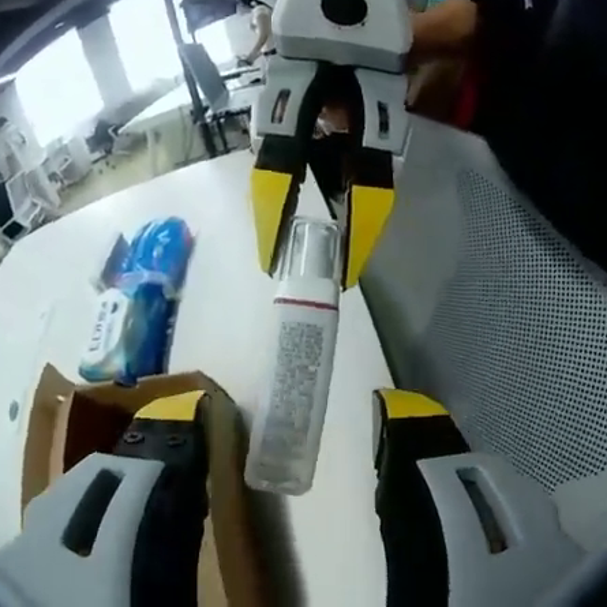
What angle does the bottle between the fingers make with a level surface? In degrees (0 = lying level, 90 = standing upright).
21°
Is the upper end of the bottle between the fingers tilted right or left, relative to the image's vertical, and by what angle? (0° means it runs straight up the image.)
right by 8°
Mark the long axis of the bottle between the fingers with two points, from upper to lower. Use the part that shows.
(316, 219) and (280, 493)
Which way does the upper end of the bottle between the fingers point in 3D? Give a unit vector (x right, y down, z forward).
[0.12, -0.96, 0.26]
